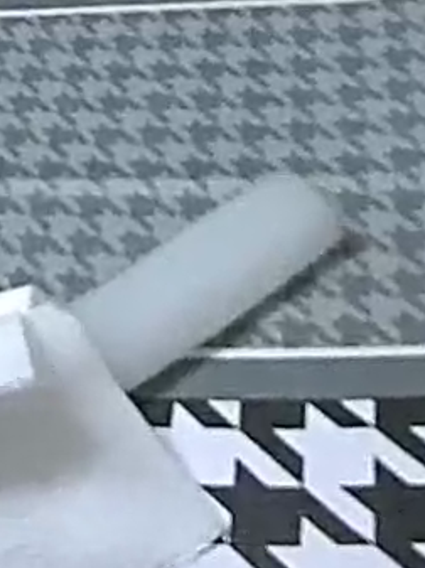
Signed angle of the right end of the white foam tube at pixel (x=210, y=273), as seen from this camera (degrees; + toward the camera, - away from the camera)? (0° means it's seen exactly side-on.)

-13

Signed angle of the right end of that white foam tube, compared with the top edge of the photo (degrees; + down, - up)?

-35

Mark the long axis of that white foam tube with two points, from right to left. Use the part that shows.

(x=323, y=193) and (x=96, y=351)

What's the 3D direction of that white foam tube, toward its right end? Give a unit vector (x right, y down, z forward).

x=0.79, y=-0.57, z=0.22

